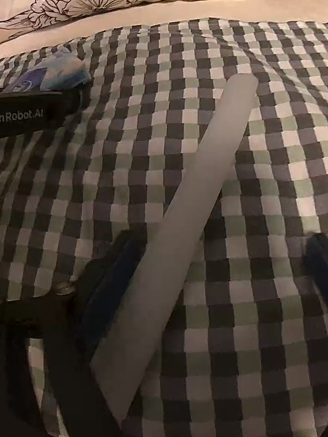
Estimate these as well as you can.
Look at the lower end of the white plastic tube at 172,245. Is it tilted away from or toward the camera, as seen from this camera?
Toward
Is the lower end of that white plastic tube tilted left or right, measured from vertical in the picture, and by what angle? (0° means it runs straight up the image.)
Left by 24°
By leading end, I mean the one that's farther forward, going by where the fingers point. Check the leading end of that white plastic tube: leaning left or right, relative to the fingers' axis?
Right
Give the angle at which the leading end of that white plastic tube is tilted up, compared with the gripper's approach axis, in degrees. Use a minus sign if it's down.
38
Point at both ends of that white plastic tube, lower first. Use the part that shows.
100,412 and 252,74
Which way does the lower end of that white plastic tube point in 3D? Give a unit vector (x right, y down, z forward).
[-0.42, 0.84, -0.33]
